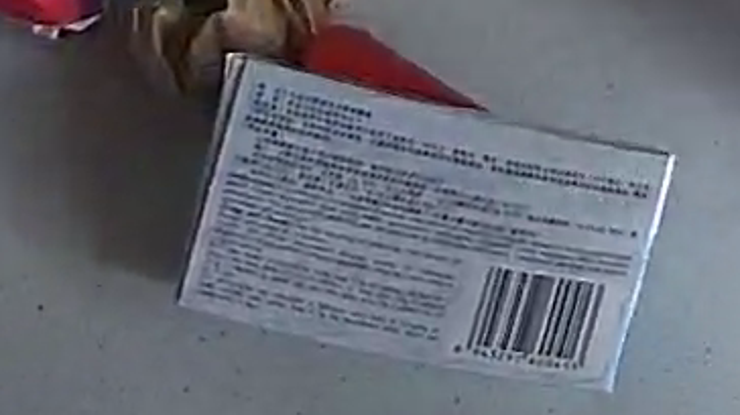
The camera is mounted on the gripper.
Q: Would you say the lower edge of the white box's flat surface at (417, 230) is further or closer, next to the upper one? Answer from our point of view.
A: Further
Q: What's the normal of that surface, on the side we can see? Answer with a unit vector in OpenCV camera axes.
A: x=0.08, y=0.16, z=-0.98
